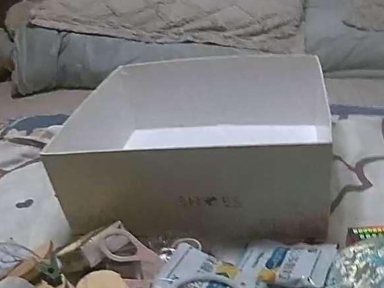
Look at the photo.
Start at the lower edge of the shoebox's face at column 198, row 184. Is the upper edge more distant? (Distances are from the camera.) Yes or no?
No.
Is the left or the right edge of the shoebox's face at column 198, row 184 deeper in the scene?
Left.
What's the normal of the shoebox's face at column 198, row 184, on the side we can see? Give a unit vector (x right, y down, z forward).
(-0.19, 0.51, -0.84)
